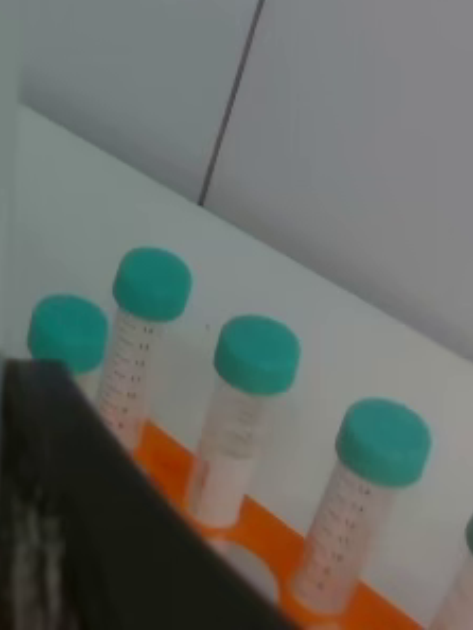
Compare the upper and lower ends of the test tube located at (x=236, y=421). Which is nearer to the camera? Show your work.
Ends: upper (x=266, y=317); lower (x=207, y=528)
Axis, lower to upper (right, down, forward): [0.16, -0.60, -0.79]
Result: upper
